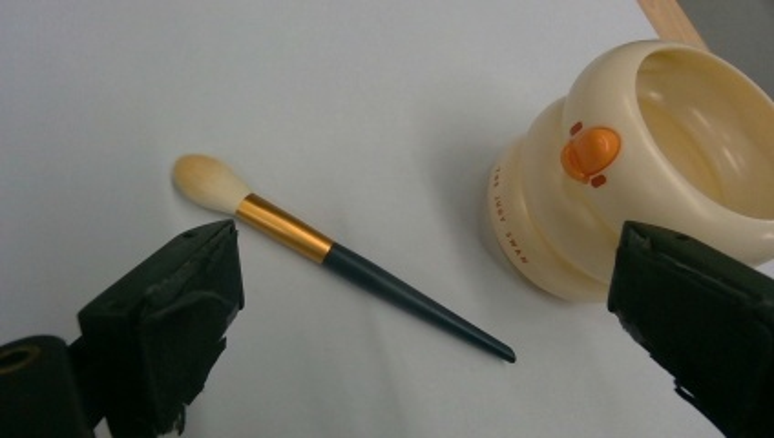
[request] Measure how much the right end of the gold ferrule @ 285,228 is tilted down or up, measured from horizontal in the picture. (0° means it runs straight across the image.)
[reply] down by 30°
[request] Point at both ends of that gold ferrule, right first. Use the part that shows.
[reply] 327,253 and 240,202
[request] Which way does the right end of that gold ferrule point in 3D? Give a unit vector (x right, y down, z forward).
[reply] (0.86, 0.51, 0.06)
